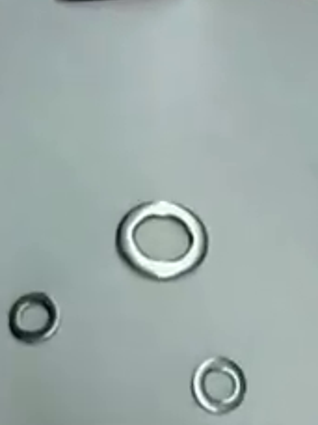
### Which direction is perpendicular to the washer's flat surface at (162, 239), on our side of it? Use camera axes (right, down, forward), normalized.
x=0.09, y=-0.60, z=-0.80

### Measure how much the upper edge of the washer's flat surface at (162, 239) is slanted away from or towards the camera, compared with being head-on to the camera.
away by 33 deg

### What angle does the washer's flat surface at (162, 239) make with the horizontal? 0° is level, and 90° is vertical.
0 deg

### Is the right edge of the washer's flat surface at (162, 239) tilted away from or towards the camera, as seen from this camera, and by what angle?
away by 7 deg

